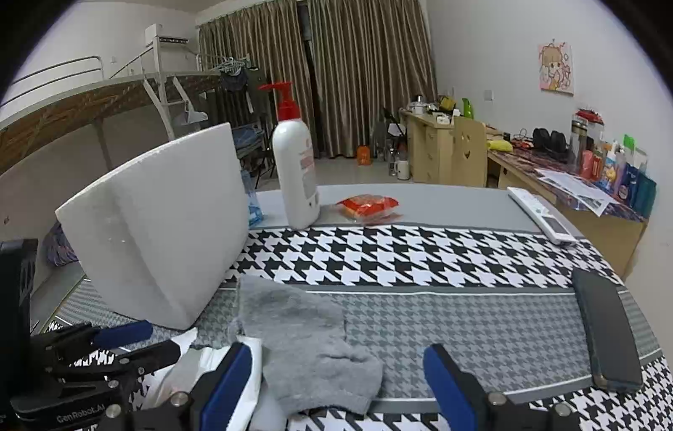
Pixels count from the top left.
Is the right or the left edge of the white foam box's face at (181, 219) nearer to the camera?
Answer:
Left
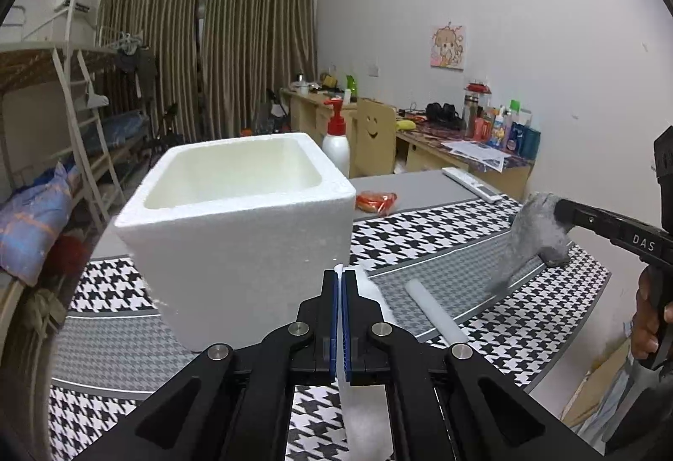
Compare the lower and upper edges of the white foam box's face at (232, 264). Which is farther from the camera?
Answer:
Lower
